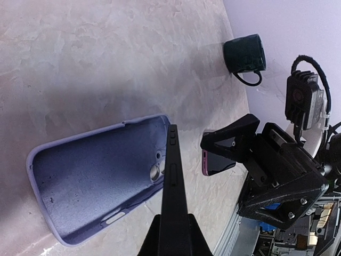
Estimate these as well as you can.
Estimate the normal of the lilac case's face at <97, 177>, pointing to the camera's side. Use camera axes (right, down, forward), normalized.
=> x=0.80, y=0.00, z=-0.60
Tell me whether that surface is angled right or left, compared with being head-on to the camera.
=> right
